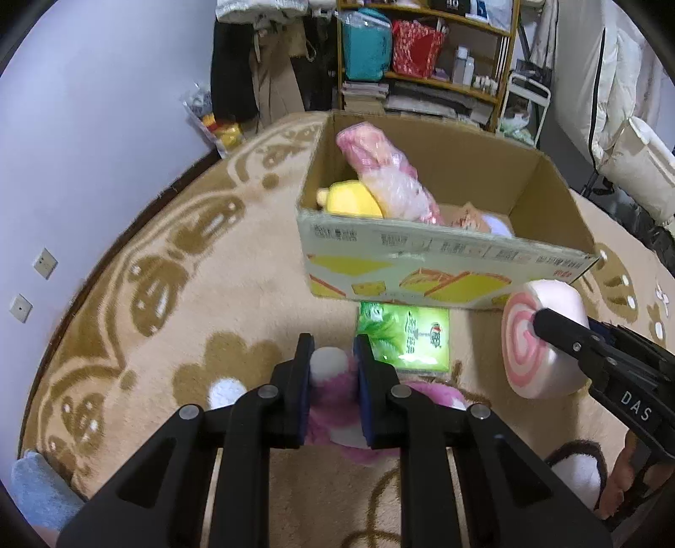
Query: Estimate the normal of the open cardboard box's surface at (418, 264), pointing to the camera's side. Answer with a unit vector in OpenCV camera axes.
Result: [-0.11, 0.87, -0.48]
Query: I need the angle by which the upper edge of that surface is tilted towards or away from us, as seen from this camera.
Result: Towards by 59 degrees
